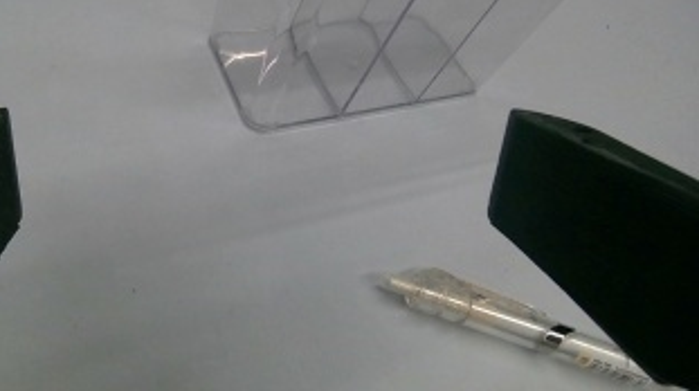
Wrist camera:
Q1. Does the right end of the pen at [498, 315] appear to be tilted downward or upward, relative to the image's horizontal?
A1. Down

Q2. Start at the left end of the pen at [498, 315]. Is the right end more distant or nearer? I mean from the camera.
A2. More distant

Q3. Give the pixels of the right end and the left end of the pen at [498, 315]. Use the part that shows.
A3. [658, 378] and [378, 270]

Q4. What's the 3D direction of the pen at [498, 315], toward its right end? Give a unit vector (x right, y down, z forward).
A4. [0.90, 0.34, 0.27]

